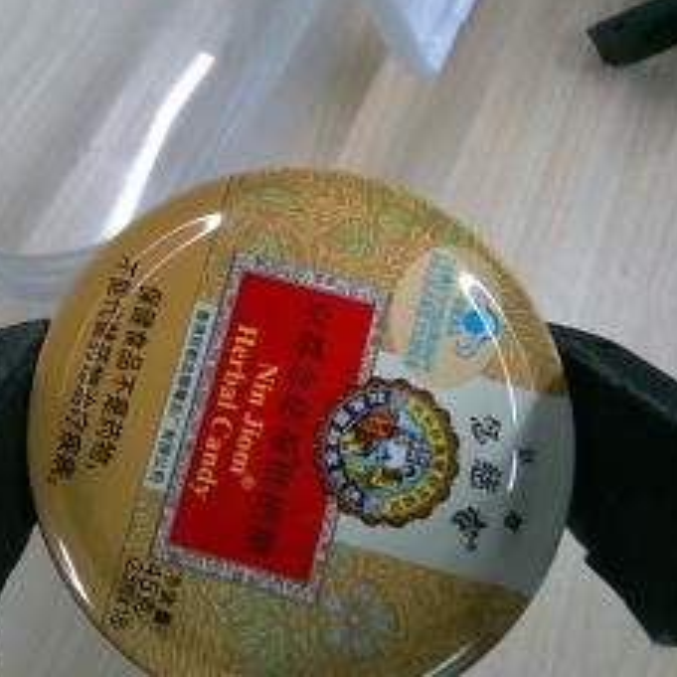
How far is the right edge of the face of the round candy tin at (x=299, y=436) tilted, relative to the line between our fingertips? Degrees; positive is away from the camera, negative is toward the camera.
-1
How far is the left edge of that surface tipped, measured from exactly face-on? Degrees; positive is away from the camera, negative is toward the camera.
-5
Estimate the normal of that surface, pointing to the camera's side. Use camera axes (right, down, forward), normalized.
(0.14, -0.08, -0.99)
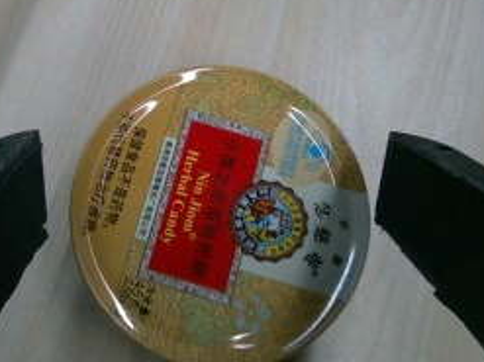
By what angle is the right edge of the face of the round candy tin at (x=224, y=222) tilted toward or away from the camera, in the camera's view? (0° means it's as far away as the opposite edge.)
8 degrees away
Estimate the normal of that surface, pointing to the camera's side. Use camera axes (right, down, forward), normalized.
(0.18, -0.13, -0.98)
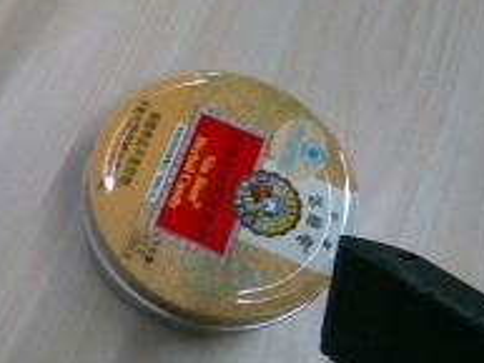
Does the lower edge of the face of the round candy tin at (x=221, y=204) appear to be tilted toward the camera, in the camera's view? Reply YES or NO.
YES
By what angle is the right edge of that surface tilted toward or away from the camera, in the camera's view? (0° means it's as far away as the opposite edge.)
19 degrees away
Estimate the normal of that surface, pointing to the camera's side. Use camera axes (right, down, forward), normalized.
(0.32, -0.44, -0.84)
